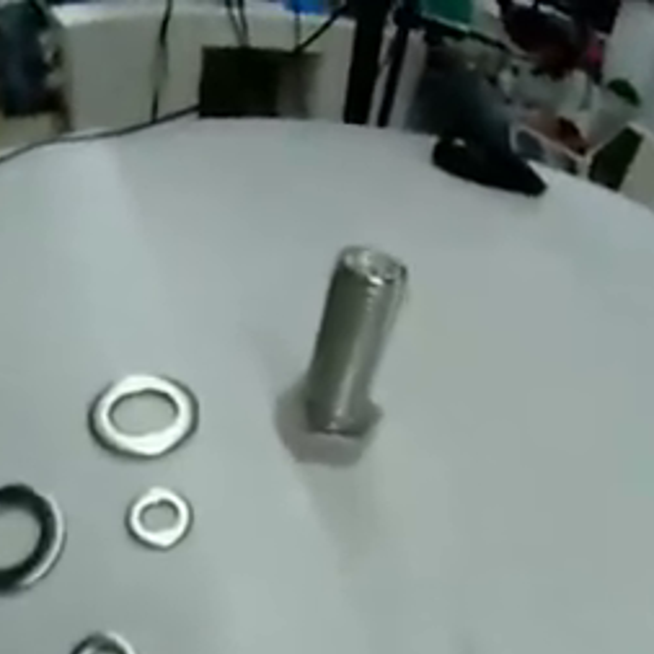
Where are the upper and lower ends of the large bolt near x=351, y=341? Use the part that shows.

x=375, y=249 and x=324, y=434

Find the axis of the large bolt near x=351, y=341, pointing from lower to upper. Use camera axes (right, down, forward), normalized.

(0.20, -0.81, -0.56)

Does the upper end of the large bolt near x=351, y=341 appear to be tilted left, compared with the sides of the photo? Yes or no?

No

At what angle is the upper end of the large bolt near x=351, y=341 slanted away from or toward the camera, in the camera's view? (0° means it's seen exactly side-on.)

36° toward the camera

